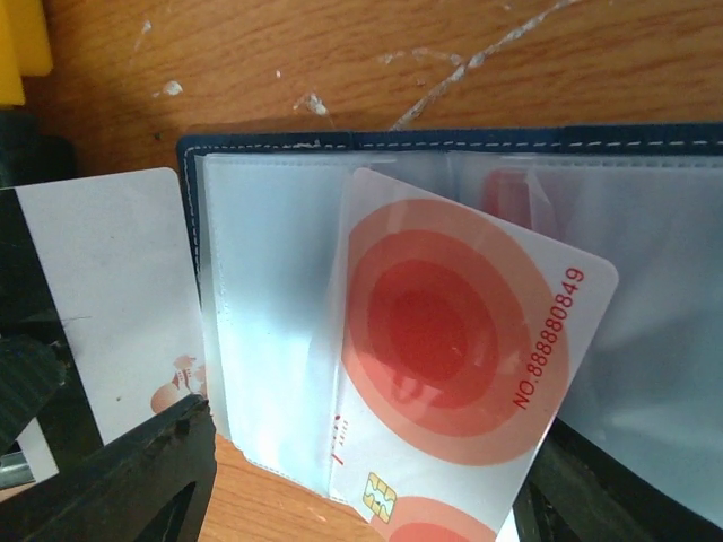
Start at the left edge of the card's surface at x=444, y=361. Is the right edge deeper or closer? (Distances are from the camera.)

closer

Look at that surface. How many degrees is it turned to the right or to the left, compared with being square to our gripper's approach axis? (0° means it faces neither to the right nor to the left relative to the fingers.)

35 deg to the left

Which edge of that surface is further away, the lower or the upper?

the lower edge

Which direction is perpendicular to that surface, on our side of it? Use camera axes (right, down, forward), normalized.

[-0.58, 0.19, -0.79]

